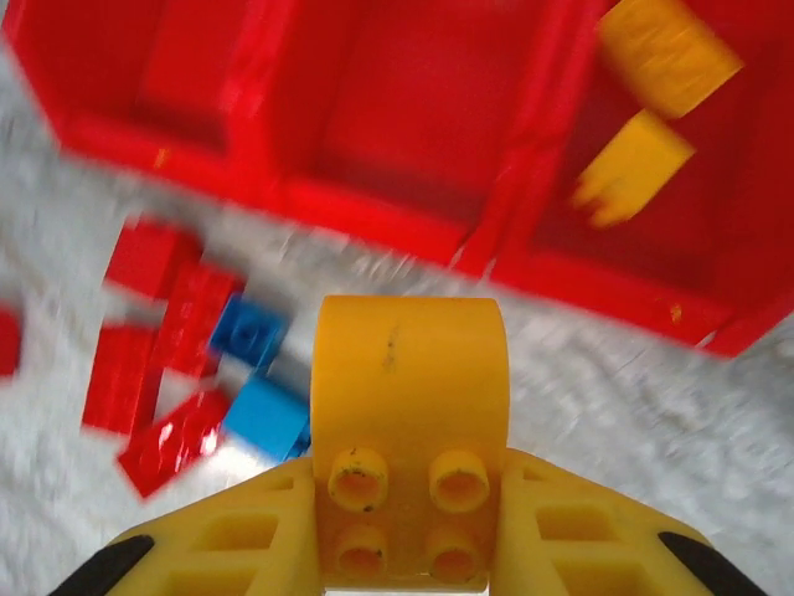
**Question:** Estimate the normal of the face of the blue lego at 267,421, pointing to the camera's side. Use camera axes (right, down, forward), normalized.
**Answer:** x=-0.11, y=-0.02, z=-0.99

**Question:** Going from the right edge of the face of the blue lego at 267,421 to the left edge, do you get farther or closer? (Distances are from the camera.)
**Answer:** farther

